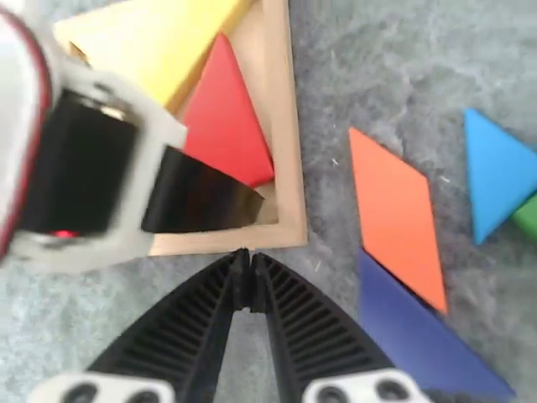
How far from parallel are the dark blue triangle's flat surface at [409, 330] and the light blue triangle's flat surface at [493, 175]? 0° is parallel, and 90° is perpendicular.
3 degrees
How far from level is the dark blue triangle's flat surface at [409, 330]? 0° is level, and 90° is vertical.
2 degrees
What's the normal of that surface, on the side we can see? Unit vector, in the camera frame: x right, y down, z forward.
(-0.36, -0.05, -0.93)
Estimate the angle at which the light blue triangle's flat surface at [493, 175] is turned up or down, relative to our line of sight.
6 degrees up
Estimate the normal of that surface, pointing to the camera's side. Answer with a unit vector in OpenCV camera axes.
(-0.41, -0.05, -0.91)
